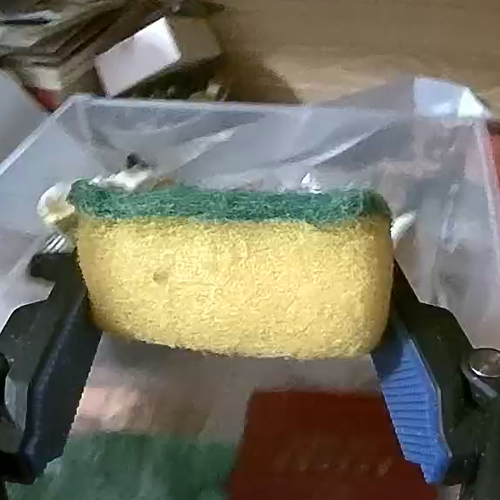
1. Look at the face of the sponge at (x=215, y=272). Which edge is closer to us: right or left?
right
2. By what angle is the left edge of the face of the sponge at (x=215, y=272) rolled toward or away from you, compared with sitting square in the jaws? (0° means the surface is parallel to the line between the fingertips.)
away by 18 degrees
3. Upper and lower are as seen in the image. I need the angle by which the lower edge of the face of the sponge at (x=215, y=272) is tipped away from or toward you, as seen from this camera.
away by 7 degrees
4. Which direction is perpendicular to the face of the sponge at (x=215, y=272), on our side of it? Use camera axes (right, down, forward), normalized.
[-0.27, 0.08, -0.96]
